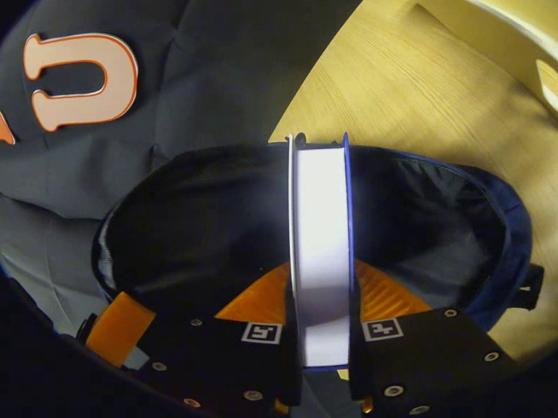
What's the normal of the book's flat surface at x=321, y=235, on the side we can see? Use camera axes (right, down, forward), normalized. x=-0.17, y=-0.09, z=-0.98
